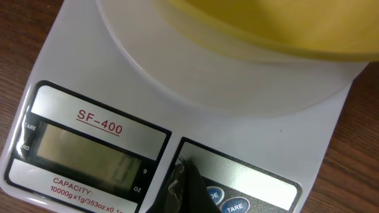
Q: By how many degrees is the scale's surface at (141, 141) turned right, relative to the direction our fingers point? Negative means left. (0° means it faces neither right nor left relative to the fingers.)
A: 2
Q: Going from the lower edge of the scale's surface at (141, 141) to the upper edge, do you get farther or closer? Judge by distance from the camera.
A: closer
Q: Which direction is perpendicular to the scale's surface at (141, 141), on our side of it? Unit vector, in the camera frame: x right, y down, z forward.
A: x=0.02, y=0.07, z=-1.00
